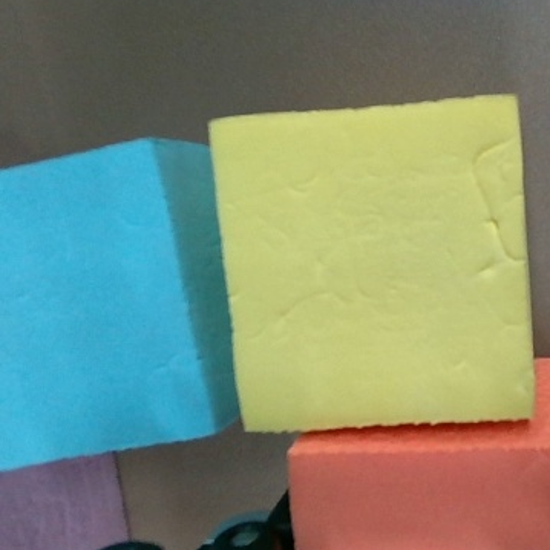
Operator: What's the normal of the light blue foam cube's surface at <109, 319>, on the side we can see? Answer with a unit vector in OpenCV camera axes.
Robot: (-0.38, 0.11, -0.92)
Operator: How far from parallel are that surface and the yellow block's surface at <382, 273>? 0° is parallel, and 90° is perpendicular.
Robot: 1°
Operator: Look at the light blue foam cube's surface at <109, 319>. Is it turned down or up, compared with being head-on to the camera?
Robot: down
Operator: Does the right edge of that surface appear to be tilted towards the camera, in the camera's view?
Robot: yes
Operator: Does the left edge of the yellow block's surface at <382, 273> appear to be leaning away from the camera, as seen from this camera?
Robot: yes
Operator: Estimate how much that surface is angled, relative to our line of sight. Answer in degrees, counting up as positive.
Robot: -6
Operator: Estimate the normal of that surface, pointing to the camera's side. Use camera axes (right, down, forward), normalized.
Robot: (-0.37, 0.10, -0.92)
